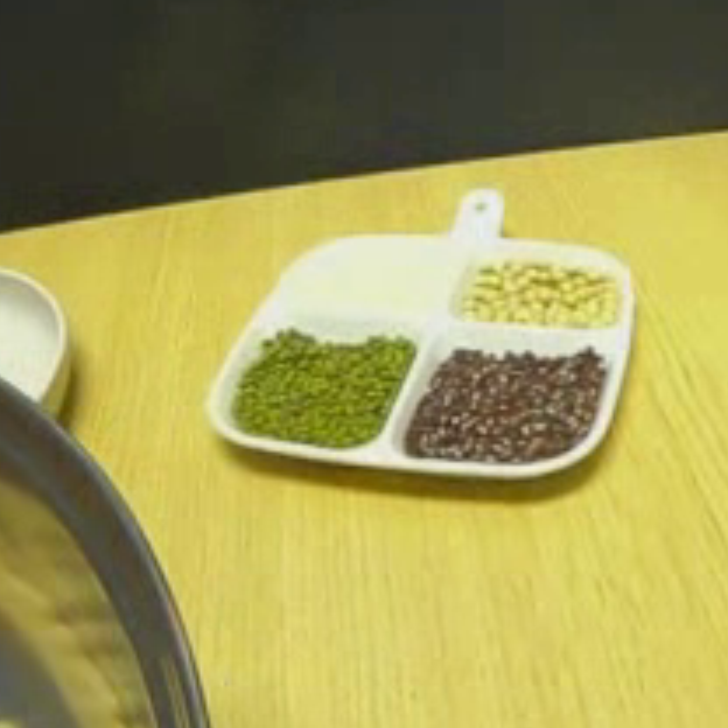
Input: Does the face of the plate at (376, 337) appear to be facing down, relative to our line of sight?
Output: No.
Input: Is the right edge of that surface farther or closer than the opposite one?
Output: Closer.
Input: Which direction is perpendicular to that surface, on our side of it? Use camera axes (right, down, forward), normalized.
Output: [-0.16, -0.76, -0.63]
